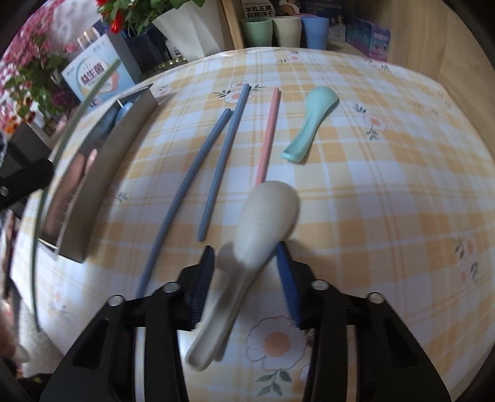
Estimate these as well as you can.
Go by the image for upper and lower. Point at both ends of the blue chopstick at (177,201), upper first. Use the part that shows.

(229,109) and (137,298)

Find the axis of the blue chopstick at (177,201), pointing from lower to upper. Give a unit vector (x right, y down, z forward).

x=0.31, y=-0.86, z=0.41

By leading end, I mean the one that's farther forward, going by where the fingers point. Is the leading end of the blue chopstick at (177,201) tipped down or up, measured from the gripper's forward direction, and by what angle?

up by 51 deg

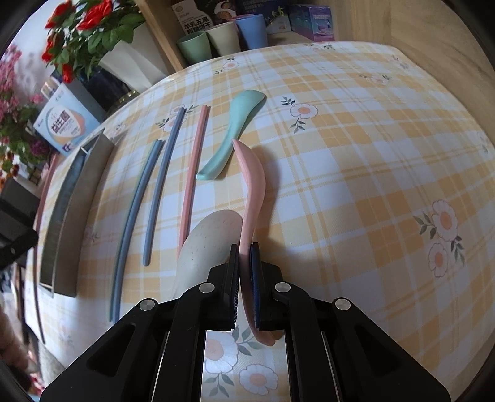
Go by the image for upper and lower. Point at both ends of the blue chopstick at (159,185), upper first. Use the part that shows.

(183,107) and (146,266)

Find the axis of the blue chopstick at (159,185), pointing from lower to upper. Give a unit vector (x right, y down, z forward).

x=-0.04, y=-0.87, z=0.49

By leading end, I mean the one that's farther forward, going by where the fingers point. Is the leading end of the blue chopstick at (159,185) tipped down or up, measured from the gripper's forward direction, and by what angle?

up by 47 deg

